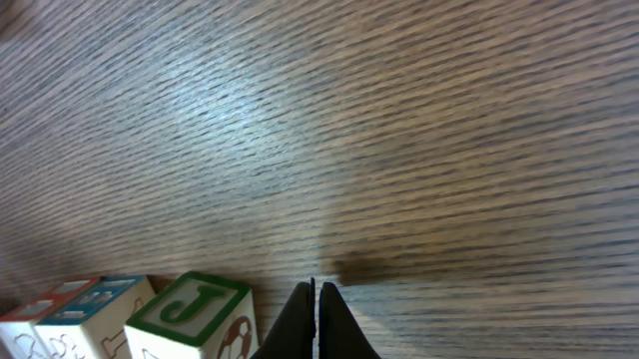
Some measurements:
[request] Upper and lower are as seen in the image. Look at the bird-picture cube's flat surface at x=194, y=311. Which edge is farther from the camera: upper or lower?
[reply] Upper
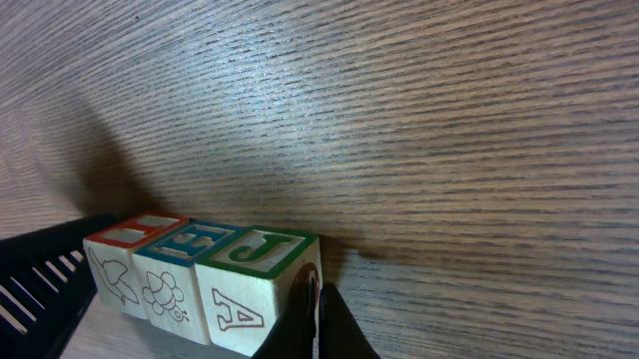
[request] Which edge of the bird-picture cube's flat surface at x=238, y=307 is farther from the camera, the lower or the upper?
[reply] Lower
